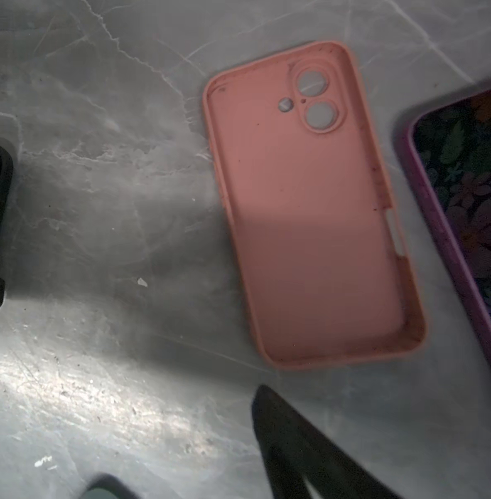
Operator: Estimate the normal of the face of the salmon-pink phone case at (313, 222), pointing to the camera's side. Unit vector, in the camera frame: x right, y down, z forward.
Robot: [0.27, -0.06, -0.96]
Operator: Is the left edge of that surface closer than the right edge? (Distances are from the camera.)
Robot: Yes
